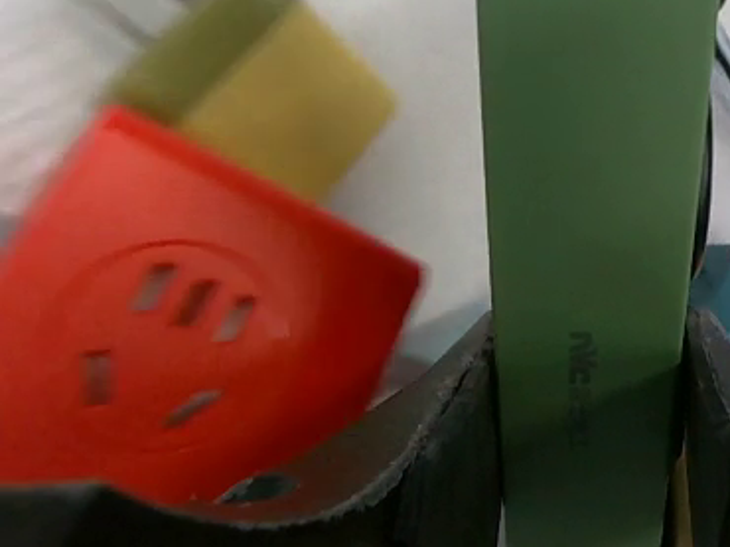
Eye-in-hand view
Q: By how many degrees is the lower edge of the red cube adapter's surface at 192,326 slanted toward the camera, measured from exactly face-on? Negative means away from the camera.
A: -4
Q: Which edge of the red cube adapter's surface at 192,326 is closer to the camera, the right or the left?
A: left
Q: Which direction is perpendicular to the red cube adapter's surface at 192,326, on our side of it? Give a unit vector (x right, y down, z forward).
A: (0.40, 0.01, -0.92)
